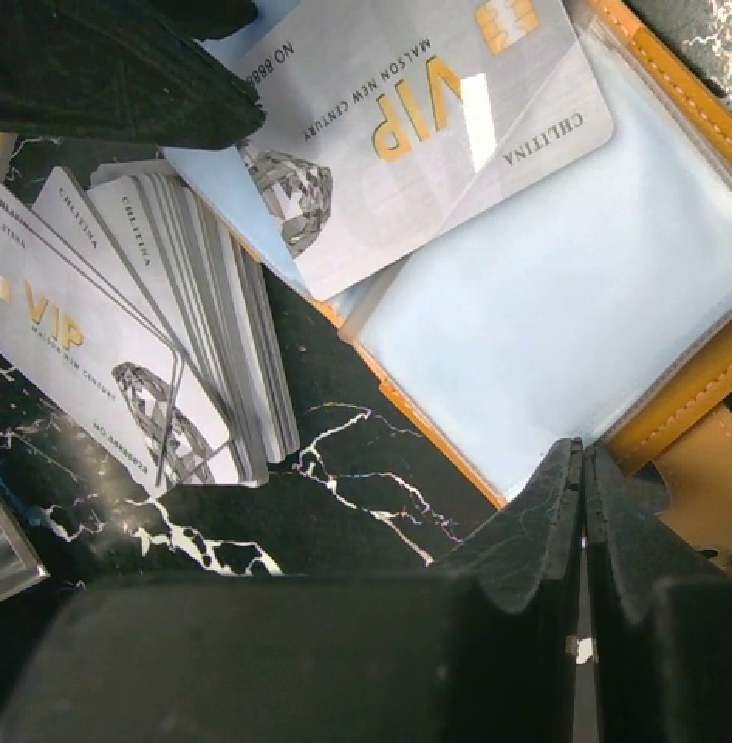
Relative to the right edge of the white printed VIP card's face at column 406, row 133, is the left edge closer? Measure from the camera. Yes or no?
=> No.
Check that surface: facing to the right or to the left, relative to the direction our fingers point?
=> To the left.
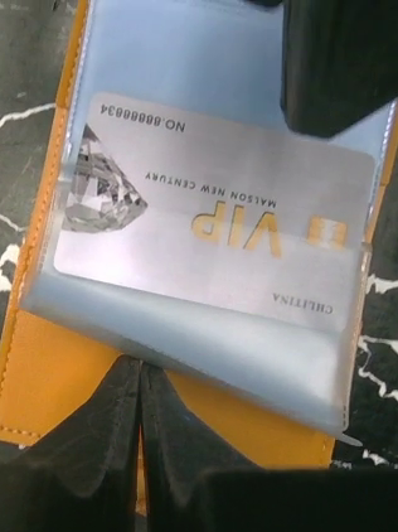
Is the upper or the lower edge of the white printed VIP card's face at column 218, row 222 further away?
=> The upper edge.
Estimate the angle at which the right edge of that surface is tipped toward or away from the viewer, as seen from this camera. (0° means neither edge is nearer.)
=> 9 deg away from the viewer.
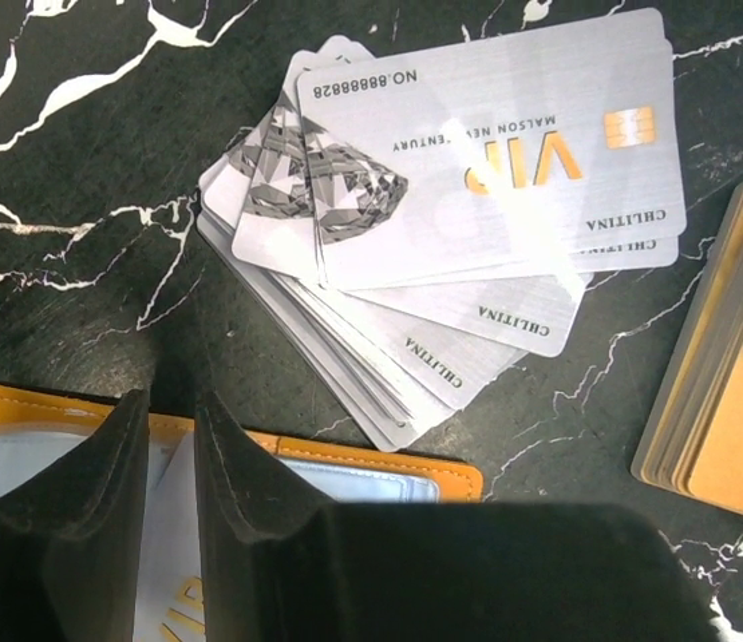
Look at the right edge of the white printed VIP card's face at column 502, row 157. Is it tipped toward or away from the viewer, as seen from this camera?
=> Away from the viewer.
